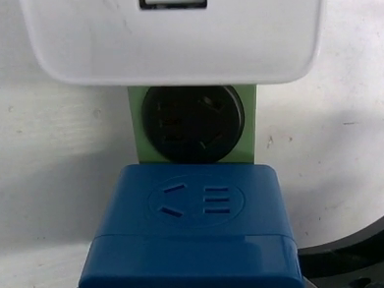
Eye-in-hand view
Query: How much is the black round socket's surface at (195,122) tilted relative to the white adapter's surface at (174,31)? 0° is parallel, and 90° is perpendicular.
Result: 4°
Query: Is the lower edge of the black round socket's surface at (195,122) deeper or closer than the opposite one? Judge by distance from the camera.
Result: deeper
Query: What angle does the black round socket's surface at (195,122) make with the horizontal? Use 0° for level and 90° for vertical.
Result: 27°
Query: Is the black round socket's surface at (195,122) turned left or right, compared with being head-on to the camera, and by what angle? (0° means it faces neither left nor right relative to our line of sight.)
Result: 0°
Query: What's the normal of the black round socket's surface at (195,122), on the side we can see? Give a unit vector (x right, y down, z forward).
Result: [0.00, 0.42, -0.91]
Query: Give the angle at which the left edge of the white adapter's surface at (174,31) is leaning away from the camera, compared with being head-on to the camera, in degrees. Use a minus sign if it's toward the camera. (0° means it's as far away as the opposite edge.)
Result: 2
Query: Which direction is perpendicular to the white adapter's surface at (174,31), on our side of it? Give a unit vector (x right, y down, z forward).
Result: [0.01, 0.35, -0.94]
